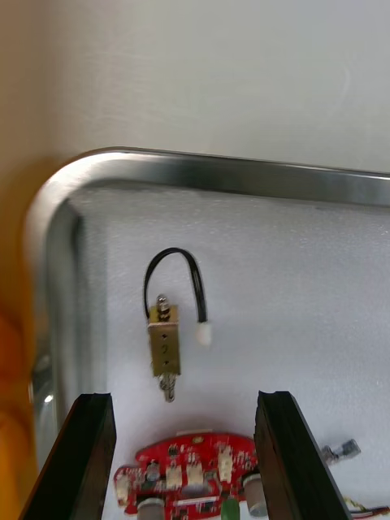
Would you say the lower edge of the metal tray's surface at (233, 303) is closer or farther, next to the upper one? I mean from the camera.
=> Farther.
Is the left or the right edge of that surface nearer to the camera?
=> Left.
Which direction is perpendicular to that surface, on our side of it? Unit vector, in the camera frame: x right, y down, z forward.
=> [0.08, 0.33, -0.94]
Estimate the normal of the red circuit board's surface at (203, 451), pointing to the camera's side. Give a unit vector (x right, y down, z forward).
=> [0.14, 0.49, -0.86]
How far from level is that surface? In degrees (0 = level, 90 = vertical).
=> 12 deg.
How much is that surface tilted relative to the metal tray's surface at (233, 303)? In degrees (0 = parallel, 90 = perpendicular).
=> 11 deg.
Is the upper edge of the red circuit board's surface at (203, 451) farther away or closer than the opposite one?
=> Closer.
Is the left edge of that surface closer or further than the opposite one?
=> Closer.
